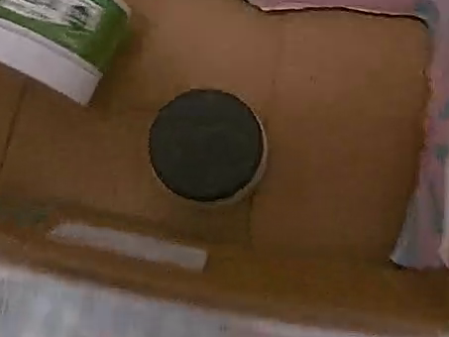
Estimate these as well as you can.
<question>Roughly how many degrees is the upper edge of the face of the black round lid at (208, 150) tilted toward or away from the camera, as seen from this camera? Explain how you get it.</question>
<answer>Normal (right, down, forward): (-0.06, -0.03, -1.00)
Result: 4° away from the camera.</answer>
